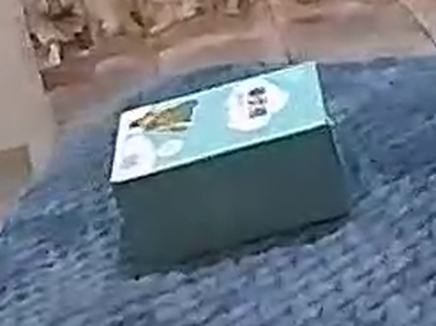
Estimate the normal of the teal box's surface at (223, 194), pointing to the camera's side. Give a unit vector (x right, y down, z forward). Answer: x=-0.03, y=0.39, z=-0.92
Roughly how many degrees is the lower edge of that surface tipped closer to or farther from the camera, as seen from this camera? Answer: Farther by 24 degrees.
